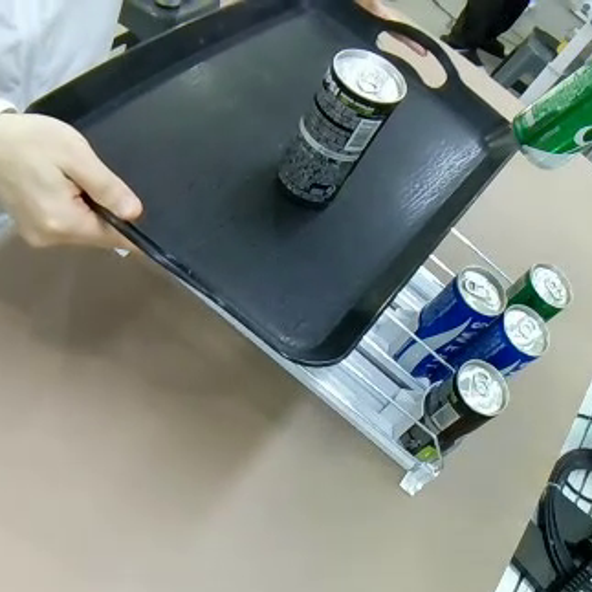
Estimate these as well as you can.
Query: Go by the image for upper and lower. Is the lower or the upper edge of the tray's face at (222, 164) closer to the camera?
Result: Lower.
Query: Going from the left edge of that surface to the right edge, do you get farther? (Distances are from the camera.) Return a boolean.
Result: True
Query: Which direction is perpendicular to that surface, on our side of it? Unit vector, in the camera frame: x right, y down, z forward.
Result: (0.35, -0.48, -0.80)
